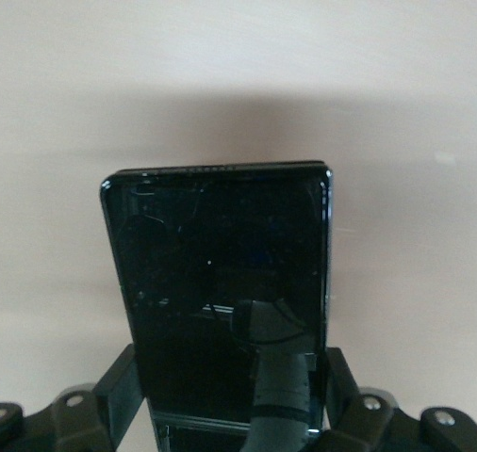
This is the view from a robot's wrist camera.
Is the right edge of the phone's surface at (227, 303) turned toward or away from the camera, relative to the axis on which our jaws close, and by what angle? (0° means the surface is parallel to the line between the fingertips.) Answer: 4° toward the camera
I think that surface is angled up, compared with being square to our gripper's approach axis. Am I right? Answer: No
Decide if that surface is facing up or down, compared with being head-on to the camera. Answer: Down
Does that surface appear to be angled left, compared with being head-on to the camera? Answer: Yes
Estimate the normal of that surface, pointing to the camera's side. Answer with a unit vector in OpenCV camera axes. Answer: (-0.11, 0.35, -0.93)
